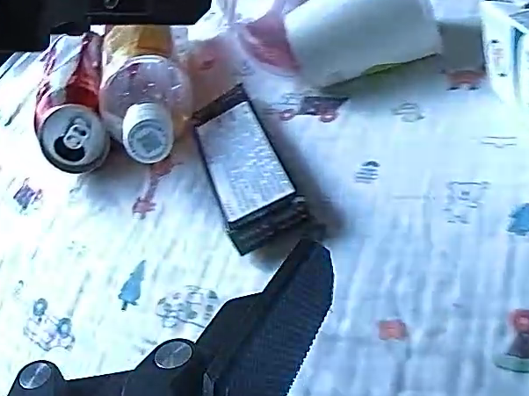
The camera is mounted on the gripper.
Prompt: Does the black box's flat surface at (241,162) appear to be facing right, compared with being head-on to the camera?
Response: no

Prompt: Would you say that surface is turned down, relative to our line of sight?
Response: no

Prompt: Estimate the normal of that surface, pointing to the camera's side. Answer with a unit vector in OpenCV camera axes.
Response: (-0.38, -0.67, -0.64)

